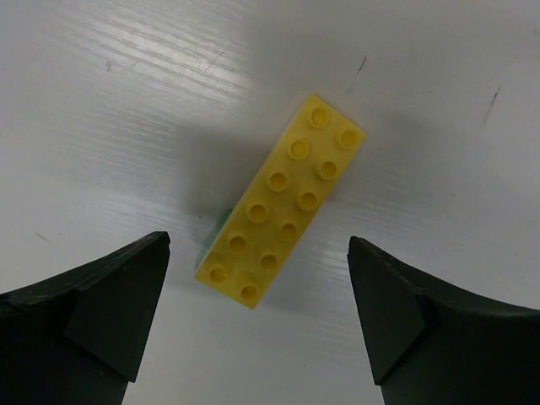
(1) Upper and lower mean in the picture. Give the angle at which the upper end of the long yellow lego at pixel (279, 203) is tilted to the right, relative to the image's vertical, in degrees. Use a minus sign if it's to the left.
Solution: 33
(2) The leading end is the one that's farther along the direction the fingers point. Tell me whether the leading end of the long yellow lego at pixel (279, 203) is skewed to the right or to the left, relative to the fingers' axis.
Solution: Right.
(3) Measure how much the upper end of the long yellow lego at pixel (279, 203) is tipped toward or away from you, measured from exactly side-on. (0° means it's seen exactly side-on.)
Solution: 1° toward.
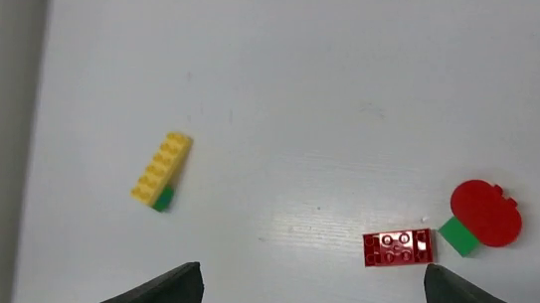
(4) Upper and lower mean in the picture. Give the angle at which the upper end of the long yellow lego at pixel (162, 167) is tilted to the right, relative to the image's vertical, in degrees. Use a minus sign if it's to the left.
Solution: 32
